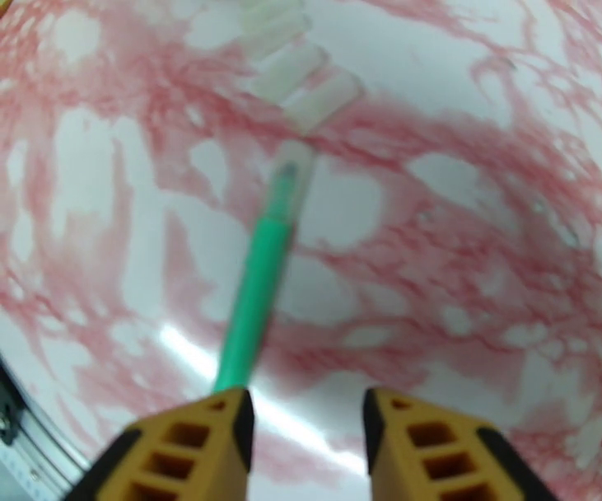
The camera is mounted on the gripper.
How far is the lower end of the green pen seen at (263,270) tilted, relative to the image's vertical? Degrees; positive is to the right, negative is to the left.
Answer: -17
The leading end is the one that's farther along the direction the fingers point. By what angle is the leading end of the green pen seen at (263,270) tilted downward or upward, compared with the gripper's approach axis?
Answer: Upward by 51 deg
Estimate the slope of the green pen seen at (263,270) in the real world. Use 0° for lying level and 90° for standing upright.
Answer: 7 deg
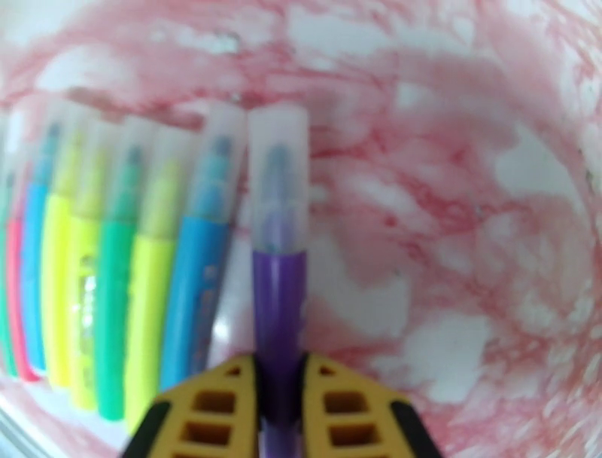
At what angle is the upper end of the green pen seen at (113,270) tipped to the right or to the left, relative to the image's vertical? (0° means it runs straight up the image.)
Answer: To the right by 6 deg
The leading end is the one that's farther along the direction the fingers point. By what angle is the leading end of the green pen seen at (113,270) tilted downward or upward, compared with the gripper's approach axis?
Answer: Upward by 63 deg
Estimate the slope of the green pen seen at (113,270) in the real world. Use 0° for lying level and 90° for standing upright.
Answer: 4 deg
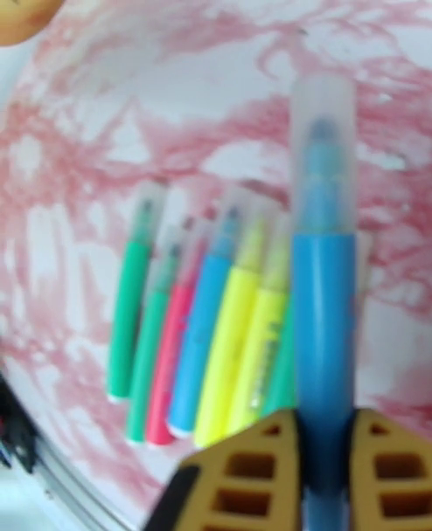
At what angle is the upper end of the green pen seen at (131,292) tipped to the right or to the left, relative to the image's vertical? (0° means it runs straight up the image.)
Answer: To the right by 10 deg
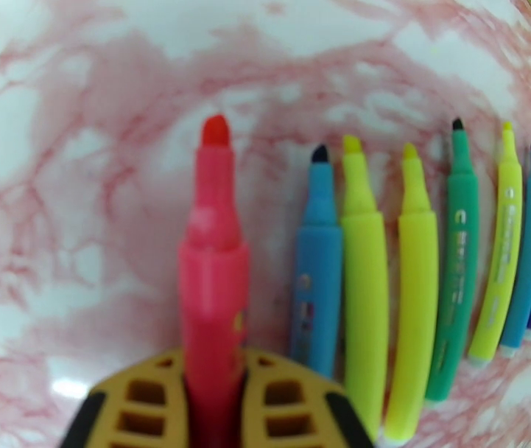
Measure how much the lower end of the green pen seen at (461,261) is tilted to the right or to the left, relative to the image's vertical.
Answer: To the left by 5 deg
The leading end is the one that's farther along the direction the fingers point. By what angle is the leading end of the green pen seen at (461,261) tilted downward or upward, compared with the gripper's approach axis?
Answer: Upward by 56 deg
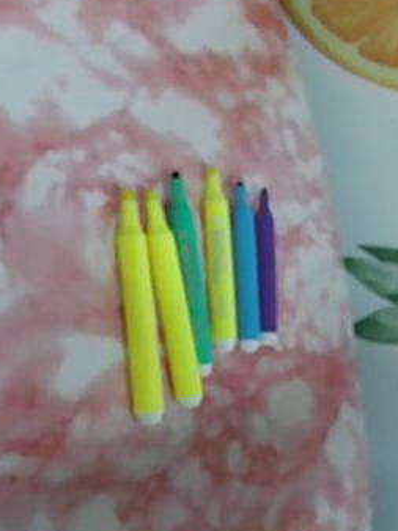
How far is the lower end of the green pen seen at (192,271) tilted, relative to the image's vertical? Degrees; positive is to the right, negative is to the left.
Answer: 10
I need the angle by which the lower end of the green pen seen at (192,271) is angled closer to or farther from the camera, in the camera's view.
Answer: Closer to the camera by 9 deg
